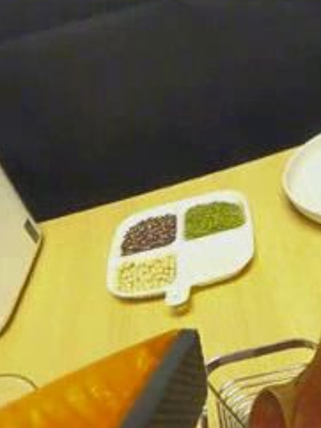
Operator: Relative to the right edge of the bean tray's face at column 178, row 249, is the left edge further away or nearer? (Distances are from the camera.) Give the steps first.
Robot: Normal (right, down, forward): x=-0.37, y=-0.77, z=-0.52
Result: Further away.
